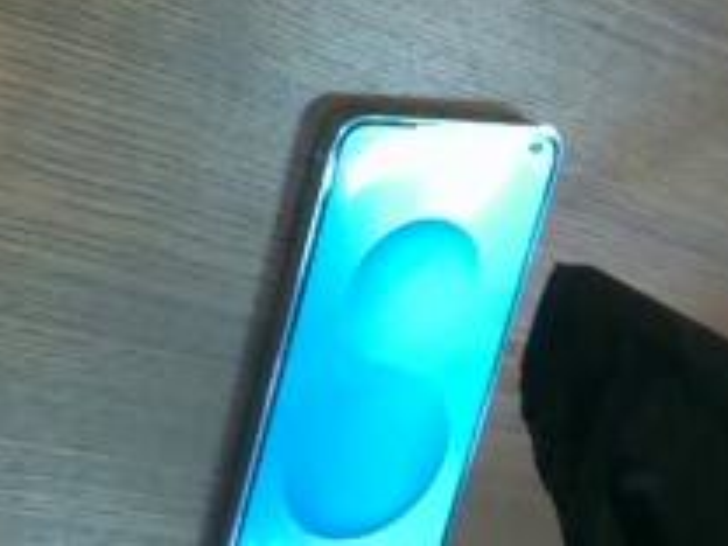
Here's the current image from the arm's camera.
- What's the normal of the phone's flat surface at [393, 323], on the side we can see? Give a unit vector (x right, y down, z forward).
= (0.50, 0.47, -0.73)
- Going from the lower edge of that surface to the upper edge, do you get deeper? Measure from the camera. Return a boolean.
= False
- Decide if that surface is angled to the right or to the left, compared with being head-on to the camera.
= Right.
